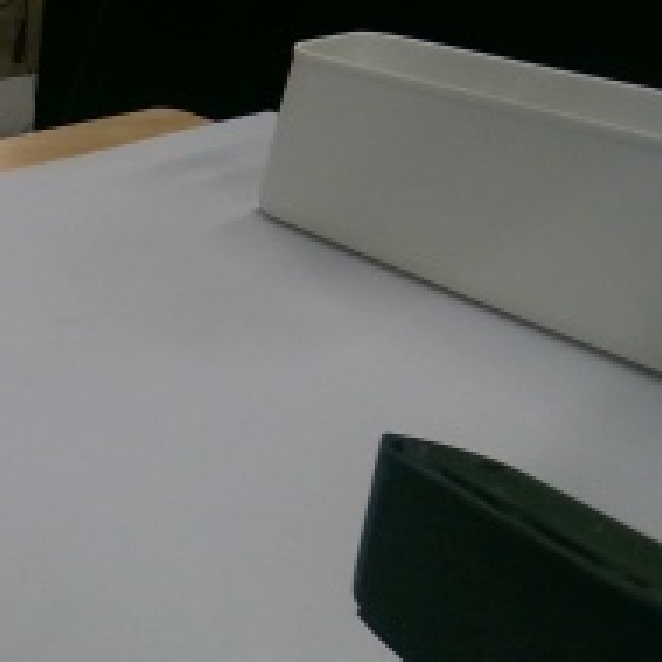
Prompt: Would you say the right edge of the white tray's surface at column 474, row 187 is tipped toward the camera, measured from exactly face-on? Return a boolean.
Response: True

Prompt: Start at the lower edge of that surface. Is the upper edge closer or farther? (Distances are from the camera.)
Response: Closer.

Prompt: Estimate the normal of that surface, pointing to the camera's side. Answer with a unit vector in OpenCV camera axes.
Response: (-0.47, 0.32, -0.82)

